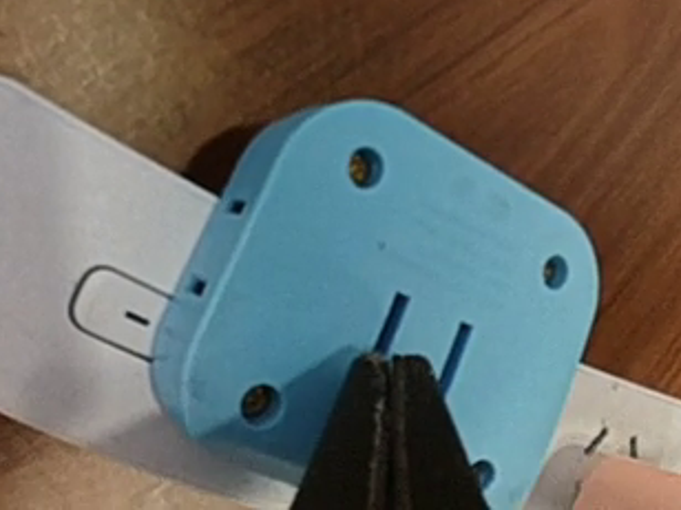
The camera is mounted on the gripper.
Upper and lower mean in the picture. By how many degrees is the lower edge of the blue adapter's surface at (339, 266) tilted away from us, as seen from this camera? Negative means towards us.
9

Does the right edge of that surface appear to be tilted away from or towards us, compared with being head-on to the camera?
Away from us.

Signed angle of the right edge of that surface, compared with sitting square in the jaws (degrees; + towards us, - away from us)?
-29

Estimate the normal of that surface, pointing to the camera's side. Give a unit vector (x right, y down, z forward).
[0.43, 0.12, -0.89]

